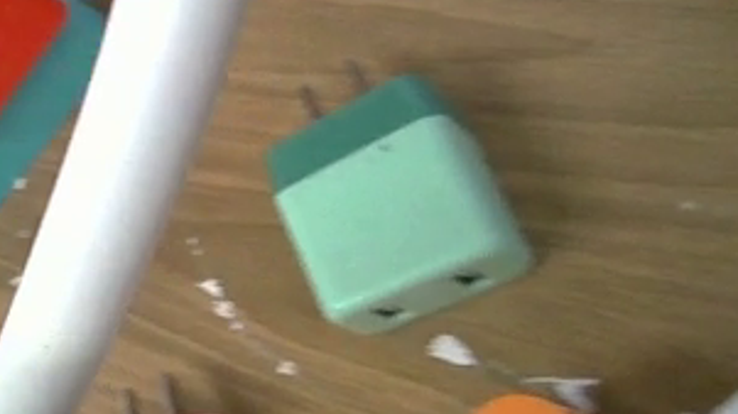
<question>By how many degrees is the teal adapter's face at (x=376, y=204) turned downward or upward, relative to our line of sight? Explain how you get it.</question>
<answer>Normal (right, down, forward): x=-0.38, y=-0.23, z=-0.90
Result: upward by 14°</answer>
